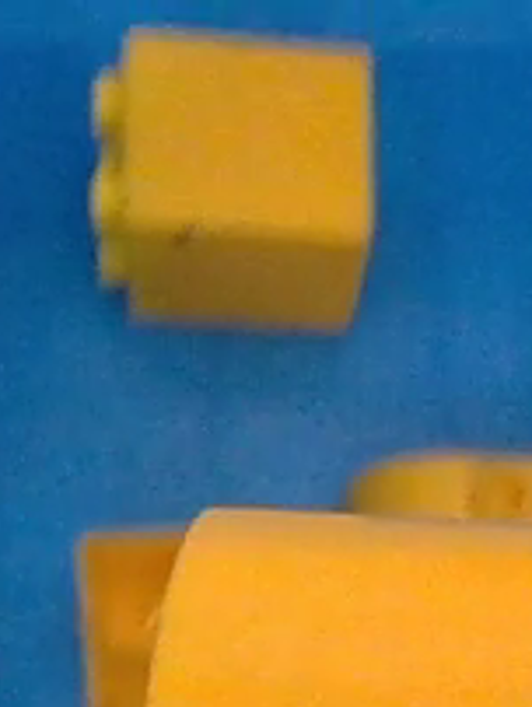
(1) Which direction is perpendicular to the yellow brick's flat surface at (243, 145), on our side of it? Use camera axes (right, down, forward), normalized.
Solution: (0.03, -0.39, -0.92)
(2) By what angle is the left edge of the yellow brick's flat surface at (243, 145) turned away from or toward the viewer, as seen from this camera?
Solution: 2° toward the viewer
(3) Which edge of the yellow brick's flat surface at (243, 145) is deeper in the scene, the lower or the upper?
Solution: the upper edge
